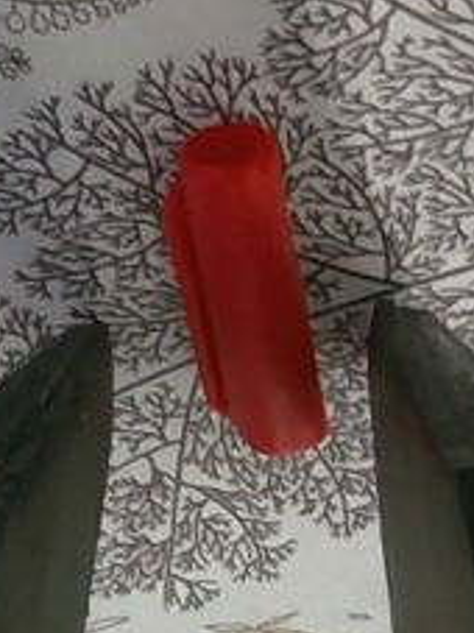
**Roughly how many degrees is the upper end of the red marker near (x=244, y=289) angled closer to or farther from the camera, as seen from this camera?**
closer by 32°

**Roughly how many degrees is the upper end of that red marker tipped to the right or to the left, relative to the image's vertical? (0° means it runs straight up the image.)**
left by 10°

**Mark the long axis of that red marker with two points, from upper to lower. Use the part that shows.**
(x=214, y=125) and (x=274, y=456)

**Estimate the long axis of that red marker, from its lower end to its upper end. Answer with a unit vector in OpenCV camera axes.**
[-0.16, -0.83, -0.54]

